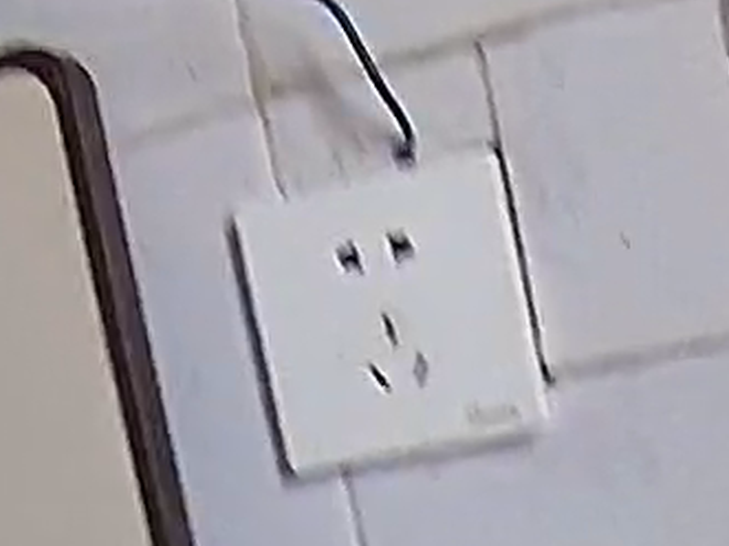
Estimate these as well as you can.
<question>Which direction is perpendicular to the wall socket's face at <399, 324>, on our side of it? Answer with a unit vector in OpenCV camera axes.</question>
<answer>x=-0.35, y=0.02, z=-0.94</answer>
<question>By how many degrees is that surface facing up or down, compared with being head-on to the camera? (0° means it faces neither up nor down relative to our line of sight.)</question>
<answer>3° down.</answer>
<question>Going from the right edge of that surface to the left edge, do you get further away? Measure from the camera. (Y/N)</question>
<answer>Y</answer>
